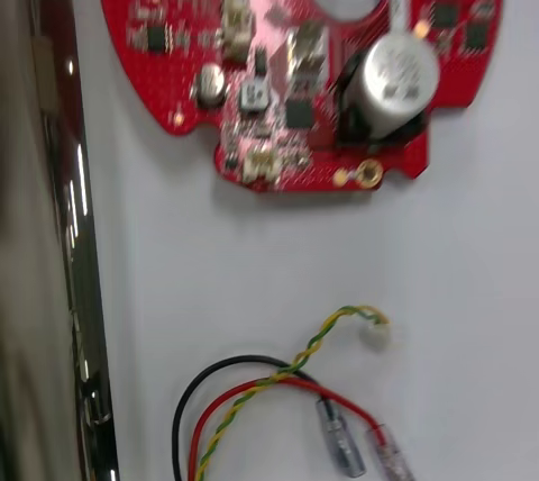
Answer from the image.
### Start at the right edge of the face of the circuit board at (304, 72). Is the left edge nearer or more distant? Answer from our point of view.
nearer

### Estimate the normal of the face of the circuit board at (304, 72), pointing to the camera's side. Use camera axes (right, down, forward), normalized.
x=0.14, y=-0.07, z=-0.99

